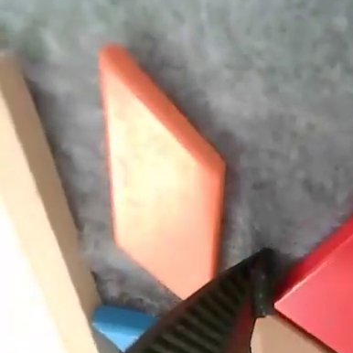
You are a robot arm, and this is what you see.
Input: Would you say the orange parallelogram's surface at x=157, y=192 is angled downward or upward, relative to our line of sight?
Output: downward
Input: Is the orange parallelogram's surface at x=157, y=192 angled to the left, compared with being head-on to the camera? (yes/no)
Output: yes
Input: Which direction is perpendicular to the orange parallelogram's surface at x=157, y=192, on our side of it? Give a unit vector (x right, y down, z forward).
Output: [-0.30, 0.45, -0.84]
